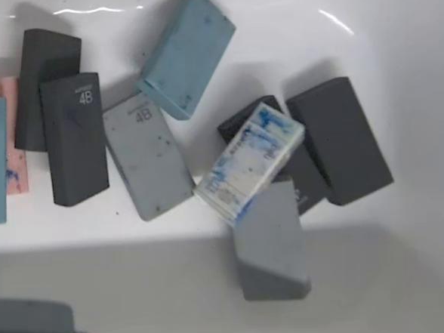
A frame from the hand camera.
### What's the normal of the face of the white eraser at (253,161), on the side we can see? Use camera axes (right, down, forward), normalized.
[0.03, -0.31, -0.95]

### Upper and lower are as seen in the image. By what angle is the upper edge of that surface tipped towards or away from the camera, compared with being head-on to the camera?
Away by 19°

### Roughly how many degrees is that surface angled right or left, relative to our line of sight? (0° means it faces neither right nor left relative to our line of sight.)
Right by 5°

